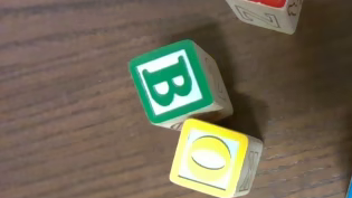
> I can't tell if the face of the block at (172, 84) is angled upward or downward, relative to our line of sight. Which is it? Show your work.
Normal (right, down, forward): x=-0.41, y=-0.17, z=-0.90
Result: Up
